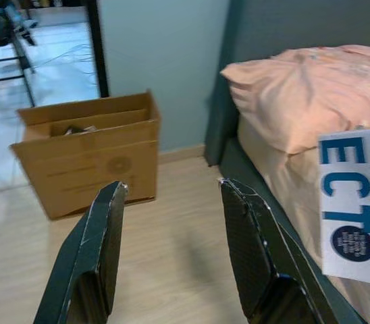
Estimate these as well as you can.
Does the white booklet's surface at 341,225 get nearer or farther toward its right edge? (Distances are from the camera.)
Nearer
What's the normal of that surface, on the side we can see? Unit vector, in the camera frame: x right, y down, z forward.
[-0.70, -0.08, -0.71]
